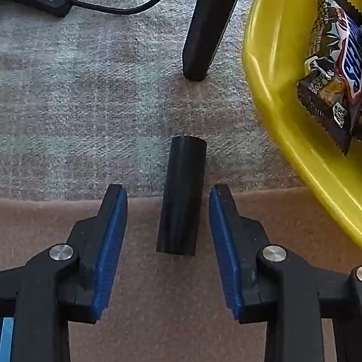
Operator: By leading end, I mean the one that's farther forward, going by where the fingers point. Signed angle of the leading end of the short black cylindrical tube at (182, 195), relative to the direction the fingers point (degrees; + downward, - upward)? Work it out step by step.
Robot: Ends: upper (188, 135); lower (176, 255)
Axis, lower to upper (right, down, forward): [0.10, -0.99, 0.08]
Fingers: [-0.04, -0.45, 0.89]
Result: -59
